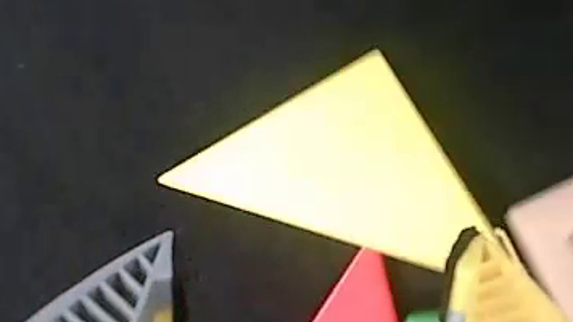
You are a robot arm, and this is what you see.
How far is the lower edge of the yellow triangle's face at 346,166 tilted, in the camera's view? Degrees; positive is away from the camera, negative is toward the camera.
0

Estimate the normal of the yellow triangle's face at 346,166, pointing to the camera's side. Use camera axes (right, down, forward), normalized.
(-0.18, 0.00, -0.98)

